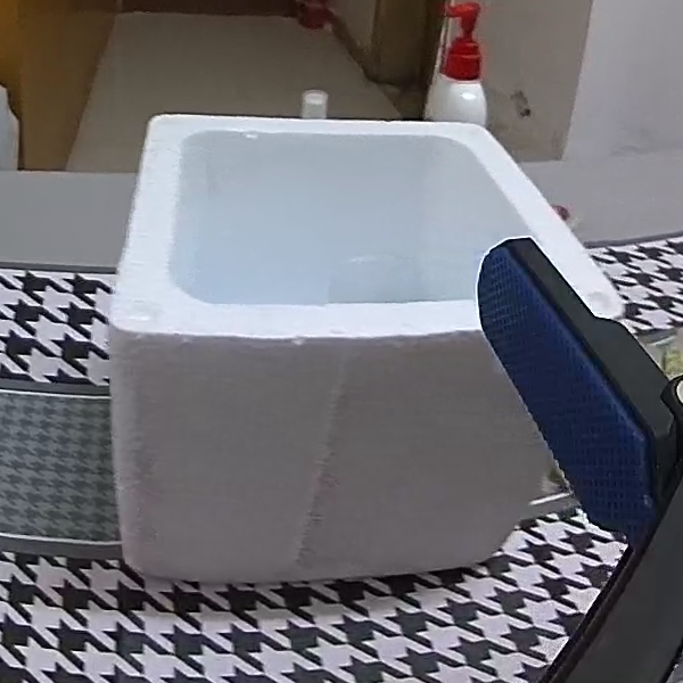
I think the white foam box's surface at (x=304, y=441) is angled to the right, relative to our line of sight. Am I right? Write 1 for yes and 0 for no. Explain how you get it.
Normal (right, down, forward): x=0.16, y=0.66, z=-0.74
Result: 1
